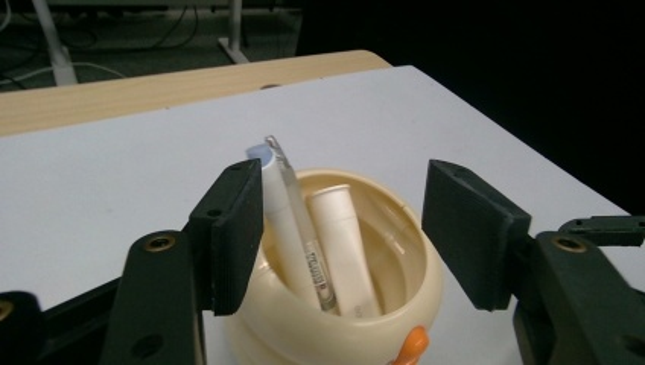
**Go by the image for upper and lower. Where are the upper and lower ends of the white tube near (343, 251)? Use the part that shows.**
(327, 187) and (360, 320)

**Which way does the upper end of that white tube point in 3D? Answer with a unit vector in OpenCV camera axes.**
x=-0.24, y=-0.96, z=0.17

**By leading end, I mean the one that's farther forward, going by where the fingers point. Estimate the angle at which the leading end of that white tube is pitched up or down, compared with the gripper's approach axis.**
62 degrees up.

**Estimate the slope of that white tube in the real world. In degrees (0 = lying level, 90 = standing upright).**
29 degrees.

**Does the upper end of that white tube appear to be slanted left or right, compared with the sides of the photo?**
Left.

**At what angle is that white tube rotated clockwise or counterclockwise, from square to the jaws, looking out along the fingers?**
15 degrees counterclockwise.

